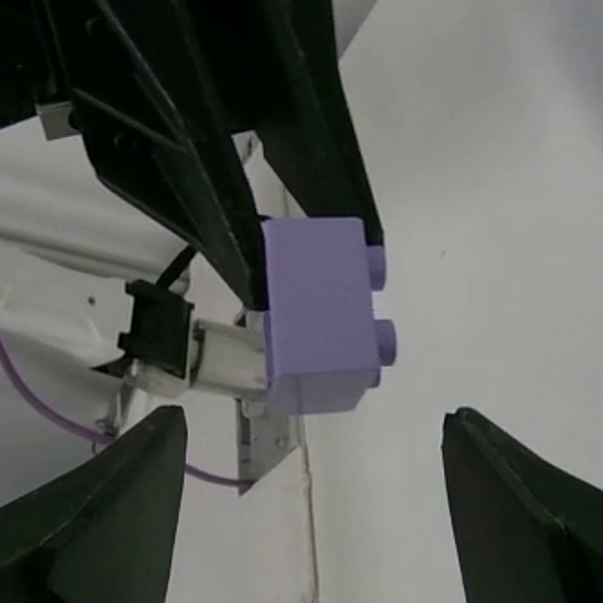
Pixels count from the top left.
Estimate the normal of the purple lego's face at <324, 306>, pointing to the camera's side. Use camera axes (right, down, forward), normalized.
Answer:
x=0.07, y=-0.34, z=-0.94
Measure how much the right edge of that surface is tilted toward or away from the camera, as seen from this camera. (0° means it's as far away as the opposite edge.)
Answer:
away from the camera by 6°
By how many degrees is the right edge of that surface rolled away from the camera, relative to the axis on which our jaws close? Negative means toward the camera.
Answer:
6
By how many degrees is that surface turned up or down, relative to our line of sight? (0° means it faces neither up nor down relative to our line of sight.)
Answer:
up by 20°
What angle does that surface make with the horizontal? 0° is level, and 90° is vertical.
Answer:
66°
